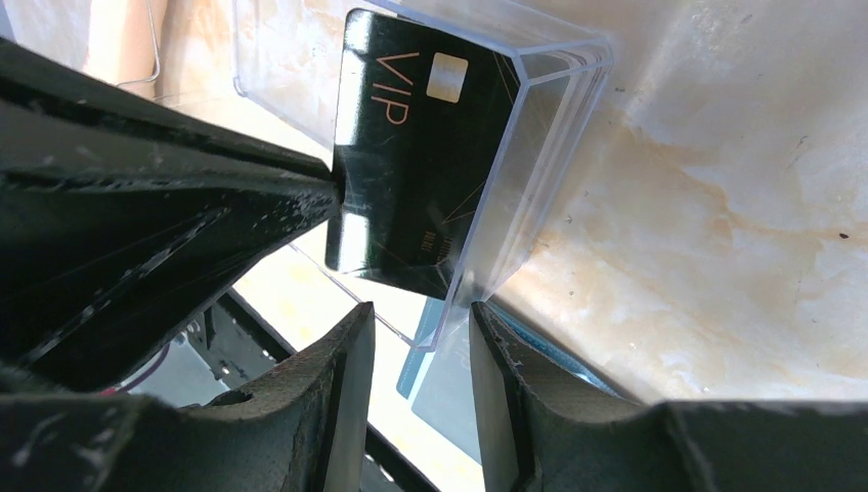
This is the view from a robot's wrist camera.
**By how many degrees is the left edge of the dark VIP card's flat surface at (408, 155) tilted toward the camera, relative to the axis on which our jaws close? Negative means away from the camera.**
-5

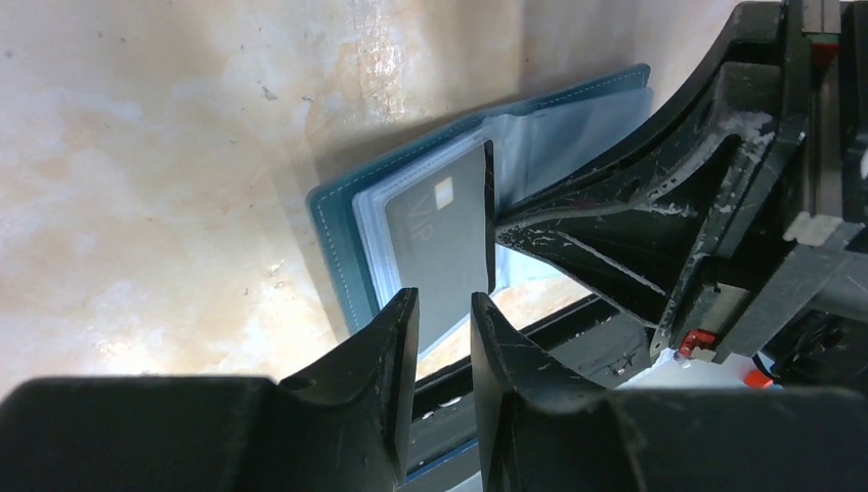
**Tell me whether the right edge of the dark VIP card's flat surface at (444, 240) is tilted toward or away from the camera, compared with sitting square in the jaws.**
away

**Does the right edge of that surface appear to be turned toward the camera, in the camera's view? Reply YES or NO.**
NO

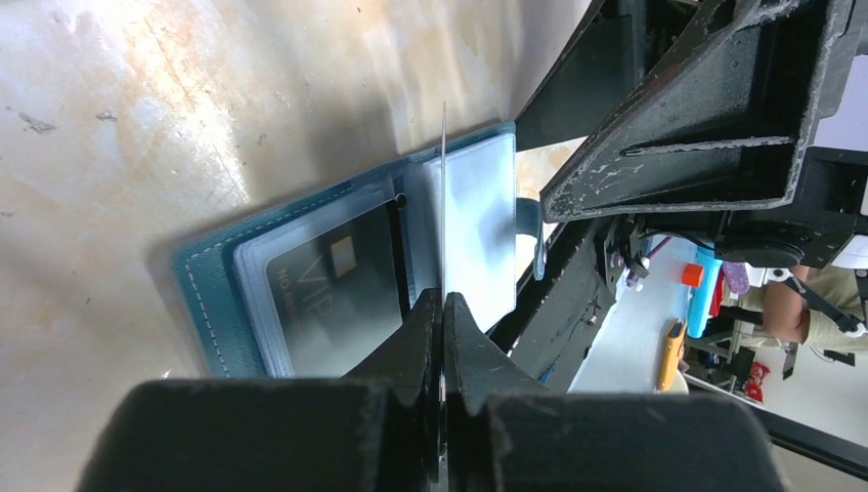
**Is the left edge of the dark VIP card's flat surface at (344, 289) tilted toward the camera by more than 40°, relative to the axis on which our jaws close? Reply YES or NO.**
YES

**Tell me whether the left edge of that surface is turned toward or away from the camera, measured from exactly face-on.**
toward

